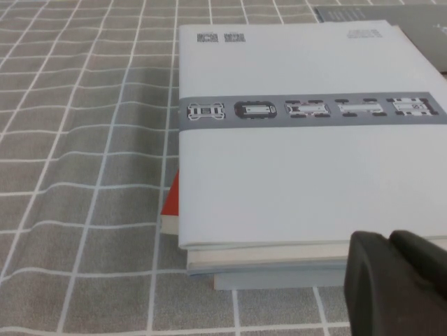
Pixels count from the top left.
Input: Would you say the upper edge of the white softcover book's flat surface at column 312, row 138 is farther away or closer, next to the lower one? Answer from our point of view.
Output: farther away
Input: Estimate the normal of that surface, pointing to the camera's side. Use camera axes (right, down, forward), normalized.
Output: (0.02, -0.76, -0.65)
